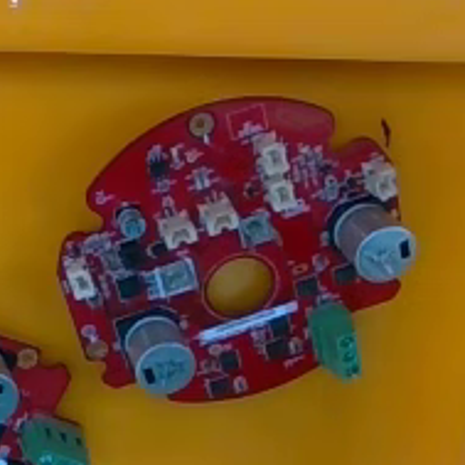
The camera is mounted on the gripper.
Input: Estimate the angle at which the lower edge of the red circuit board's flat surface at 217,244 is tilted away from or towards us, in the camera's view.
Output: away by 29 degrees
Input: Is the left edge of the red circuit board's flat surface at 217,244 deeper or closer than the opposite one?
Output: closer
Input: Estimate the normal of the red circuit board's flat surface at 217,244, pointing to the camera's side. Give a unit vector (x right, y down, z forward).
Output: [0.30, 0.46, -0.84]
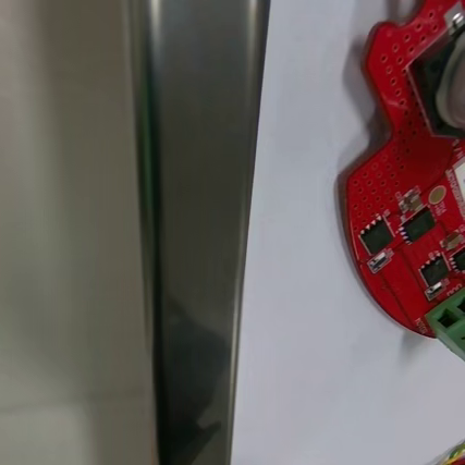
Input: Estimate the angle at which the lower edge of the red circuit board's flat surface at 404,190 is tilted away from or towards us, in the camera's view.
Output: away by 17 degrees
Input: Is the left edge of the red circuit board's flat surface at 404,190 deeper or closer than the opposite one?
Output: closer
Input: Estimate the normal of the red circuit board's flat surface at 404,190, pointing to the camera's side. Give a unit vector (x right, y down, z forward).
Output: [0.30, 0.28, -0.91]
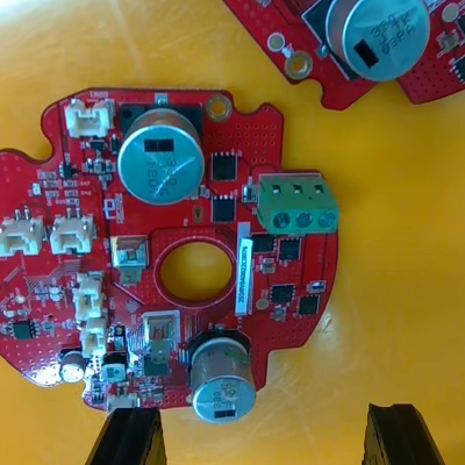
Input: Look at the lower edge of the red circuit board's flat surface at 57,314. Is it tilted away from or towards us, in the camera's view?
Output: away
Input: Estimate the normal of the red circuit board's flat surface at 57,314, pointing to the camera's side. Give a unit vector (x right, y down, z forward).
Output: [0.13, 0.46, -0.88]
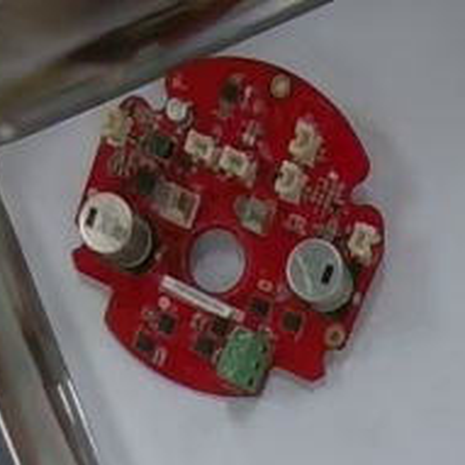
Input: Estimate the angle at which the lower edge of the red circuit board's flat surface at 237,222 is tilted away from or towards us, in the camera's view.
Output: towards by 17 degrees
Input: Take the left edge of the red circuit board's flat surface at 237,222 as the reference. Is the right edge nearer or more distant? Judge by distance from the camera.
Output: nearer
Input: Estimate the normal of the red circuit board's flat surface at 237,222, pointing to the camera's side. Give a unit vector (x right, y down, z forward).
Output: [-0.31, -0.27, -0.91]
